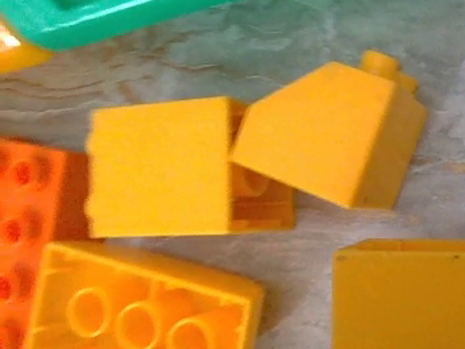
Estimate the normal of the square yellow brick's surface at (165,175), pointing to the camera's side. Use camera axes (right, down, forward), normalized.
[-0.56, -0.06, -0.83]
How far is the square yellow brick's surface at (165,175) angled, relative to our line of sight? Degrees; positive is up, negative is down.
4
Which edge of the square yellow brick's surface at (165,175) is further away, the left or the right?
the left edge
